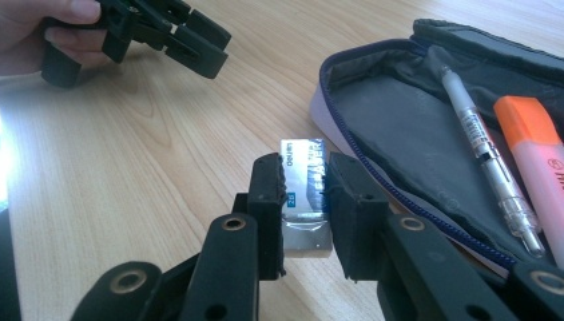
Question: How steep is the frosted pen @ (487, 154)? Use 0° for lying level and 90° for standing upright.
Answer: 5 degrees

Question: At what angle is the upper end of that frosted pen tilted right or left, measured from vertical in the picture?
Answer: left by 27 degrees

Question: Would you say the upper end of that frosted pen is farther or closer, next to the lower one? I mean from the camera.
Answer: farther

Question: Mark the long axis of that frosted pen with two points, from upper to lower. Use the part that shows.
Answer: (443, 66) and (539, 256)

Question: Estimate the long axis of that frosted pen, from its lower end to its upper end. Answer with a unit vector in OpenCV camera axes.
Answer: [0.01, -0.81, 0.58]

